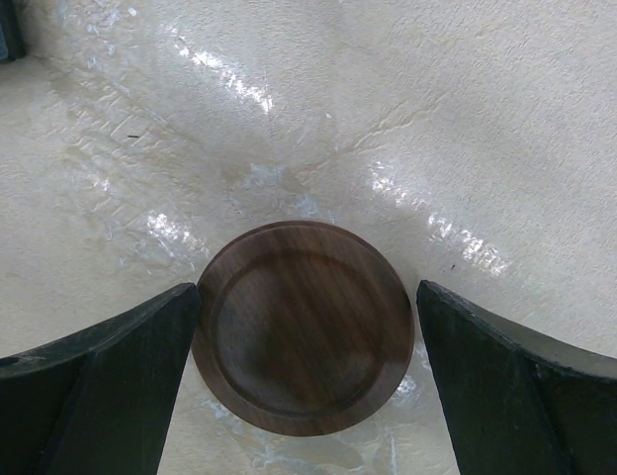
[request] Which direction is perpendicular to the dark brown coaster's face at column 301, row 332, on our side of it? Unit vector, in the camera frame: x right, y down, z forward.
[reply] (-0.06, 0.08, -1.00)
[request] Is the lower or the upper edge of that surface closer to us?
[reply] the upper edge
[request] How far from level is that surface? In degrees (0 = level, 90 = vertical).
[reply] 4 deg
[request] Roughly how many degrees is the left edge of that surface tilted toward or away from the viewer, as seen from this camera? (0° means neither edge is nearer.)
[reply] away from the viewer by 5 deg
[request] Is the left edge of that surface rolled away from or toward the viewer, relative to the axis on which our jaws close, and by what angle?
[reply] away from the viewer by 3 deg
